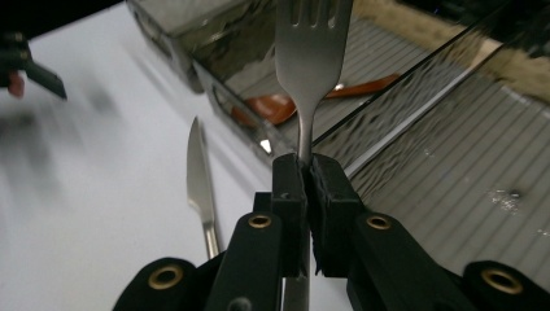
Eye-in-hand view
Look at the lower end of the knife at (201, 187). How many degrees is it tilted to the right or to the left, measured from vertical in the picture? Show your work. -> Ends: lower (212, 258); upper (190, 119)
Result: 9° to the right
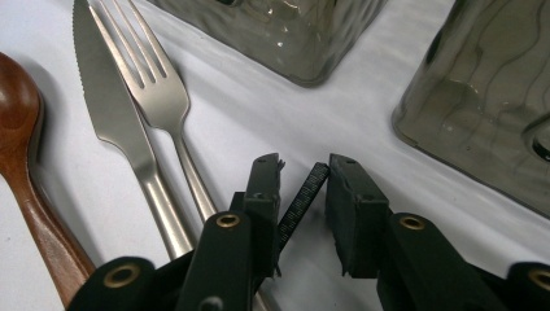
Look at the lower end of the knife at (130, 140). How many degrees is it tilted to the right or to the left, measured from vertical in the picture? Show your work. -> Ends: lower (185, 252); upper (63, 2)
Result: 26° to the right
